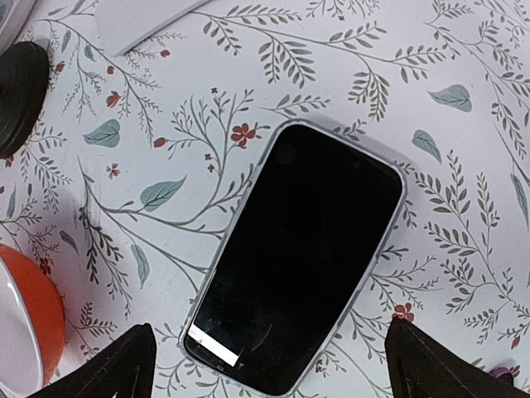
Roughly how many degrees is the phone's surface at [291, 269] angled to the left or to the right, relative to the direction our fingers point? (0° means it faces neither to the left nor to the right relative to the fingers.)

7° to the left.

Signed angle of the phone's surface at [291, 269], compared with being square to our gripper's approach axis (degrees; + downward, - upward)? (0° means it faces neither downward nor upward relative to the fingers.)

-27

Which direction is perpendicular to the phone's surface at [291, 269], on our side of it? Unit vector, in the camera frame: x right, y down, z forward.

[-0.12, -0.03, -0.99]

